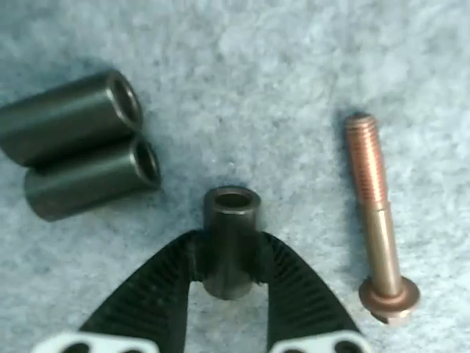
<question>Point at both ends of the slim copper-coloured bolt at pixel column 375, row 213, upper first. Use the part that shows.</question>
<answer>column 357, row 114 and column 395, row 323</answer>
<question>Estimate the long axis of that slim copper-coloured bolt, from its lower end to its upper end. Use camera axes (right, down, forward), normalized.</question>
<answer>x=-0.29, y=-0.90, z=-0.31</answer>
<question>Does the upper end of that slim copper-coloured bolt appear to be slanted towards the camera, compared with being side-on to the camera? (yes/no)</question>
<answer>Yes</answer>
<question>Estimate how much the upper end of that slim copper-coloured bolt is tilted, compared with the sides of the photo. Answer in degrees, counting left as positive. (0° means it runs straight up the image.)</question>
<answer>10</answer>
